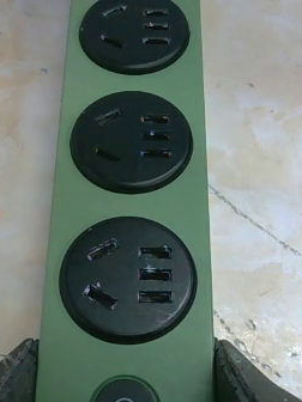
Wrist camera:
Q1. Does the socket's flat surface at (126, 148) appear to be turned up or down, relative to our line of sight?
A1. up

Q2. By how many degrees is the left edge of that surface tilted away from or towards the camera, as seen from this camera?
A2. 0 deg

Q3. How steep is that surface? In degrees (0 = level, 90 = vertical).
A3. 1 deg

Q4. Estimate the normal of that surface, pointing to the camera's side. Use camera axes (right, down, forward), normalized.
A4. (0.04, -0.52, -0.85)

